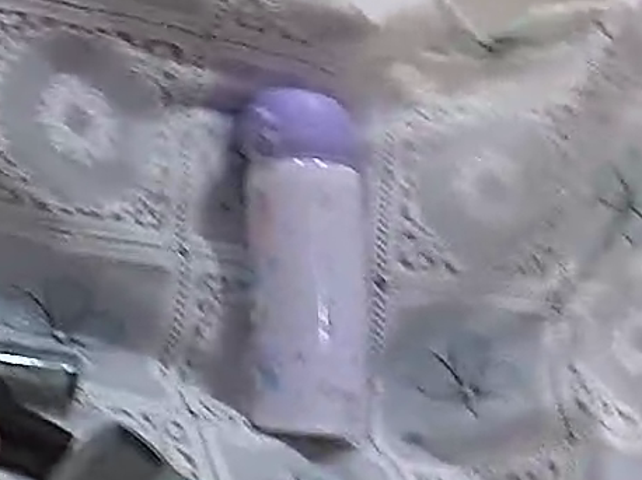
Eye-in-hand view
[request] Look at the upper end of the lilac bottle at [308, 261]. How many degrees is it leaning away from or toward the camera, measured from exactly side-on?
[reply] 6° away
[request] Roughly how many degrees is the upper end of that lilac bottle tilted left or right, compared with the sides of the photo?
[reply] 2° left
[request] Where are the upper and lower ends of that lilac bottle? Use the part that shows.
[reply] [297, 88] and [310, 436]
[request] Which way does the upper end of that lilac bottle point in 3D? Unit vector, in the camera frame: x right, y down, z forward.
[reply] (0.01, -0.99, 0.13)
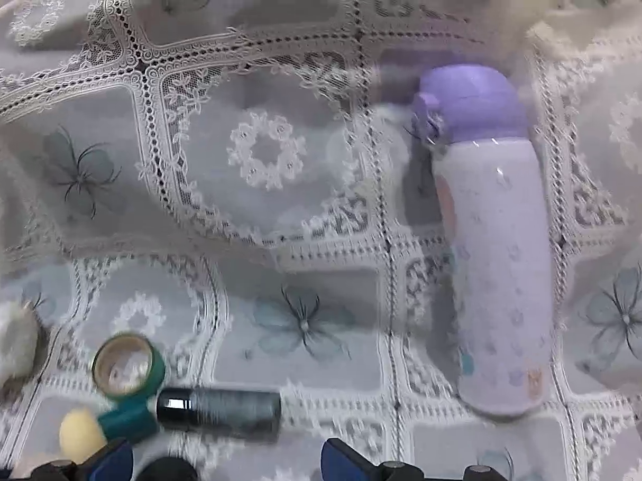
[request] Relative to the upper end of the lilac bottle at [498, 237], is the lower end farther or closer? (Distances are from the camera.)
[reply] farther
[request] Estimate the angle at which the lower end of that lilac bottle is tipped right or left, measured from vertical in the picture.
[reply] 7° right
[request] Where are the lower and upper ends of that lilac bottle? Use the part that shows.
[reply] [502, 416] and [457, 64]
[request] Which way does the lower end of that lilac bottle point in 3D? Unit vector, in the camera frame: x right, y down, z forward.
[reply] (0.20, 0.97, 0.09)
